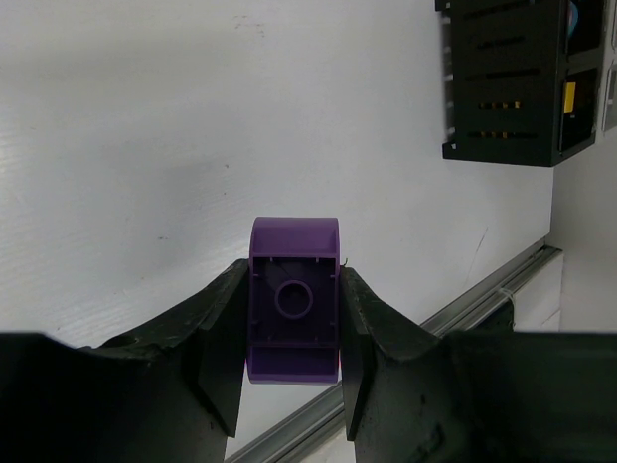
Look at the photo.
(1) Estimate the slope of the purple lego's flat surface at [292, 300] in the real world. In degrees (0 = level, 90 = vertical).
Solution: 44°
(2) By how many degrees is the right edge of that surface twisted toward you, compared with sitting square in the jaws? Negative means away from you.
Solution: 1
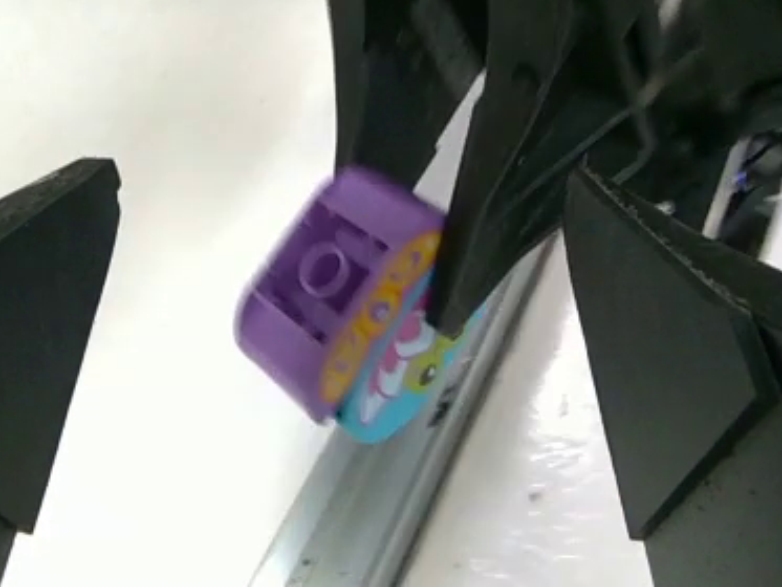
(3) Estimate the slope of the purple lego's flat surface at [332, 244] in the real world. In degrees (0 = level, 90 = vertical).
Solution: 33°
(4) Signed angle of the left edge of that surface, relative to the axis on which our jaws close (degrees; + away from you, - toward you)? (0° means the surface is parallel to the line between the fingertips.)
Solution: 21
